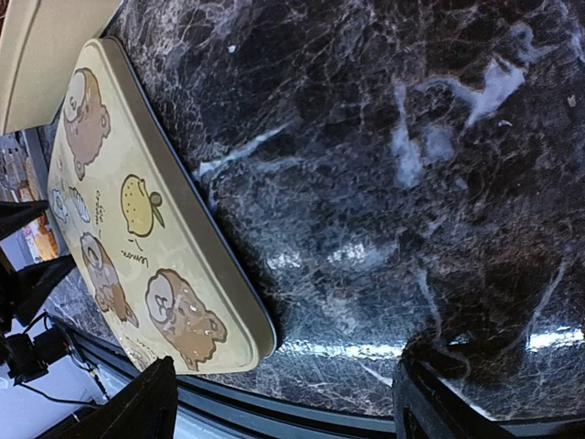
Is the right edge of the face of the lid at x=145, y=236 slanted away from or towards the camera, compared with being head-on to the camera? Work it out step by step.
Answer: Normal (right, down, forward): (-0.52, 0.30, -0.80)
Result: towards the camera
